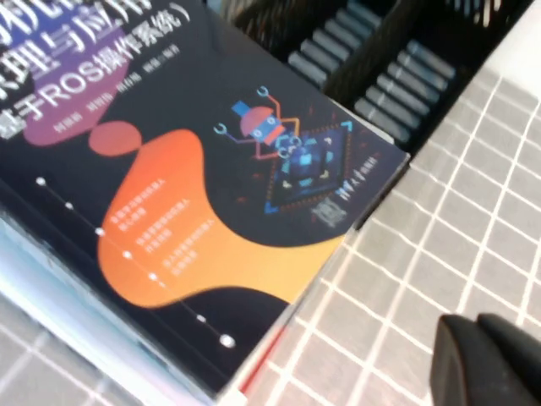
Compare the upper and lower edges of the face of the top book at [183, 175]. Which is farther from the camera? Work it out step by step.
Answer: Normal (right, down, forward): [0.23, -0.48, -0.85]
Result: the upper edge
